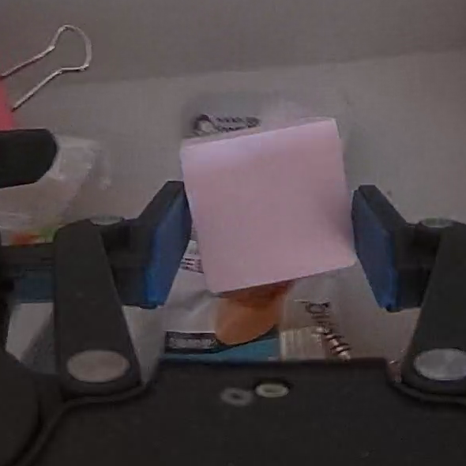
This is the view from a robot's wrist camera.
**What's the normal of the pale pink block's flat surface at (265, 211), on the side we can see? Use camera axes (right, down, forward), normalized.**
x=0.01, y=0.13, z=-0.99

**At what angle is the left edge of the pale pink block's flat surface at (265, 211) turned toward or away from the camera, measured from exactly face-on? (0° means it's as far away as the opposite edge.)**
4 deg toward the camera

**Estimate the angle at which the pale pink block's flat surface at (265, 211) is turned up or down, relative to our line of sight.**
6 deg down

